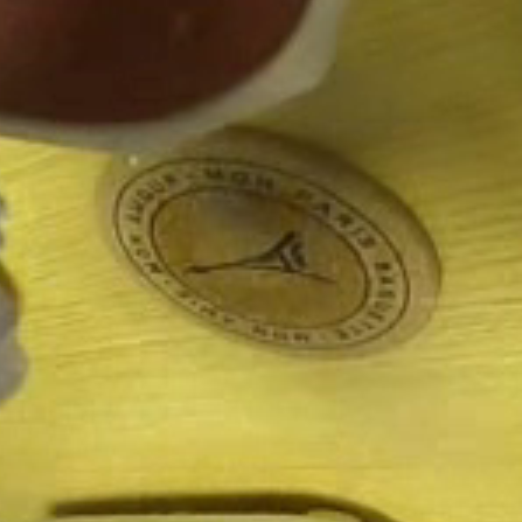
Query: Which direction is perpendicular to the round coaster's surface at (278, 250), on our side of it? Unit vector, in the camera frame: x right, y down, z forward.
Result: x=-0.29, y=0.78, z=-0.55
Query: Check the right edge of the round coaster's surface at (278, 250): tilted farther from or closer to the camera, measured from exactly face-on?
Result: closer
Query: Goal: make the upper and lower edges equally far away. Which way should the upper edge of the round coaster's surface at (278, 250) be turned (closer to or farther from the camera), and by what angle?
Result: turn it 54 deg farther from the camera
